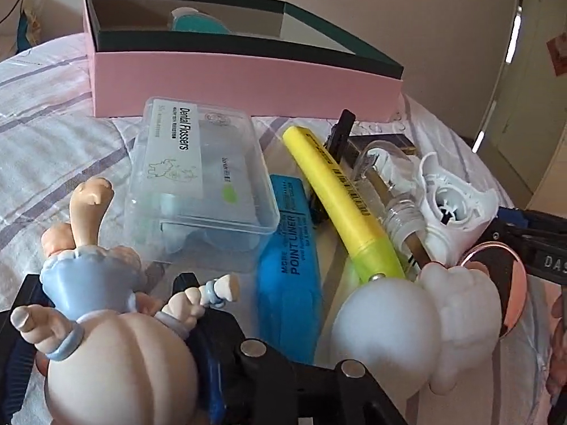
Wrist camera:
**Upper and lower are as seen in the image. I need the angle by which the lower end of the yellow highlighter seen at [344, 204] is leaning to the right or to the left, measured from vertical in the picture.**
to the right by 31 degrees

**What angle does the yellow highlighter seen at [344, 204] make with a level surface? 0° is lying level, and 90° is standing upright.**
12 degrees

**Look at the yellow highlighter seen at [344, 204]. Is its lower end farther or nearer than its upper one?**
nearer

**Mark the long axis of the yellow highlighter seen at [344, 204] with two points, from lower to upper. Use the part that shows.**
[388, 288] and [291, 125]

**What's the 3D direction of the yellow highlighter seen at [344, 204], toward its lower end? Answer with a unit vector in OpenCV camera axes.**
(0.47, 0.81, -0.35)

